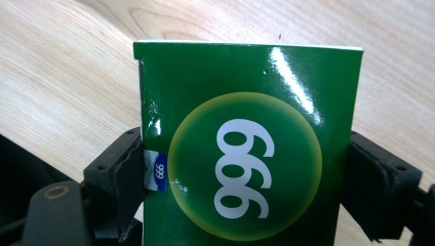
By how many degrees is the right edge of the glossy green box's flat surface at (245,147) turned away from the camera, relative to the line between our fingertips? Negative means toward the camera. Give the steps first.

Normal (right, down, forward): x=-0.04, y=0.16, z=-0.99
Line between the fingertips: x=1.00, y=0.01, z=0.01
Result: -3

